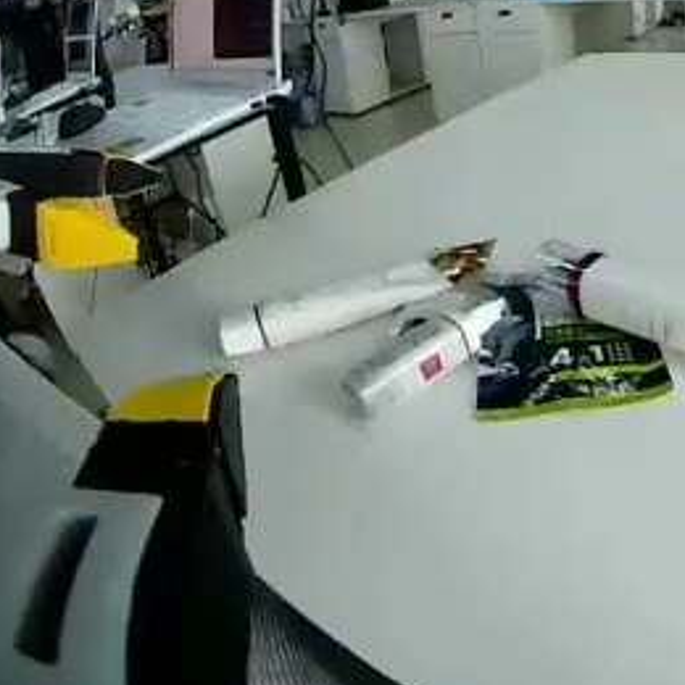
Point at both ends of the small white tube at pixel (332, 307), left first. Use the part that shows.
(220, 340) and (444, 271)
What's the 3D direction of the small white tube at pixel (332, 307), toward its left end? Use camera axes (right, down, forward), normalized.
[-0.93, 0.33, -0.15]
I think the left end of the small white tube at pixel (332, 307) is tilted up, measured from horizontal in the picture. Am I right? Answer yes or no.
no
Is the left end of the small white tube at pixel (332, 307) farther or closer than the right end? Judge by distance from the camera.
closer
